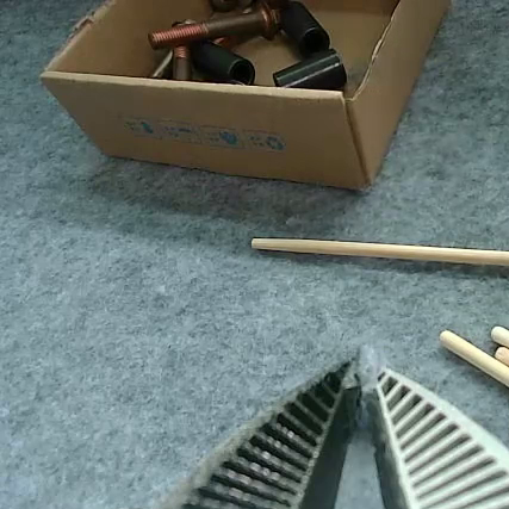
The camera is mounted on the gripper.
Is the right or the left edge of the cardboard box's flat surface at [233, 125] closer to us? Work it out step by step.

Normal (right, down, forward): [-0.40, 0.82, -0.42]
Result: The right edge

